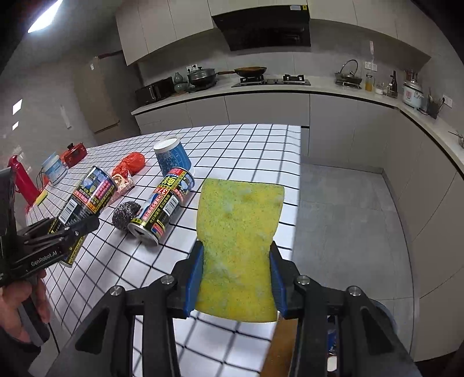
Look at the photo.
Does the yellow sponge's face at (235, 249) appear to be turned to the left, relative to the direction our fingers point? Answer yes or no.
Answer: yes
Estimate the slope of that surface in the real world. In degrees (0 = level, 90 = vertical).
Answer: 19°
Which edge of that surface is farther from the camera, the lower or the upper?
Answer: the upper edge
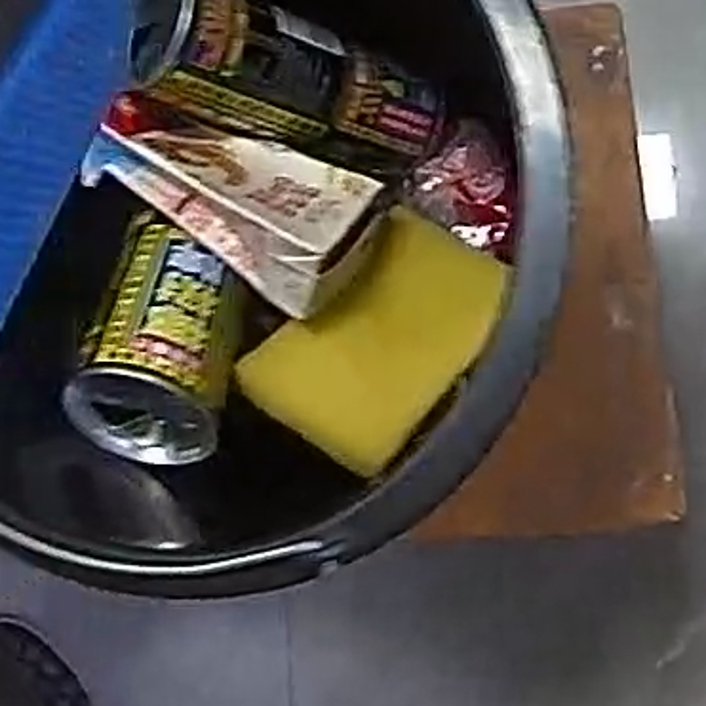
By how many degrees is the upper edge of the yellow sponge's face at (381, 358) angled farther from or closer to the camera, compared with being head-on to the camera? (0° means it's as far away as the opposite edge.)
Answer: farther from the camera by 7°
